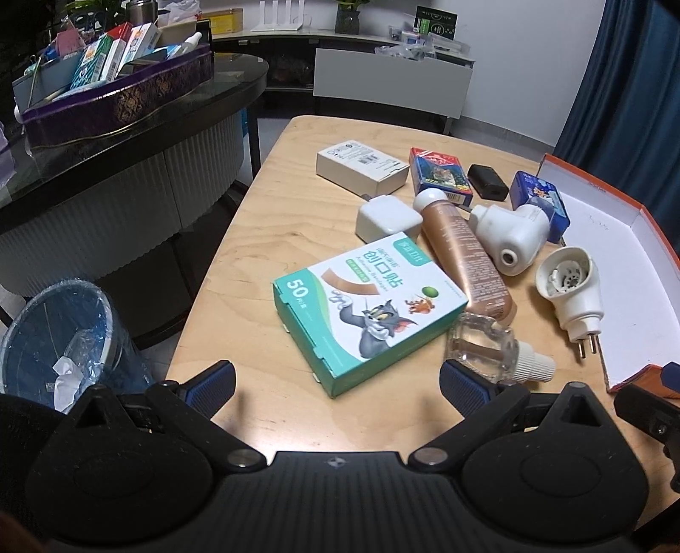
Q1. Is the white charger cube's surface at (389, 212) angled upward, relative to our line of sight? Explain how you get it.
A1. Normal (right, down, forward): [0.07, -0.64, -0.77]
Result: yes

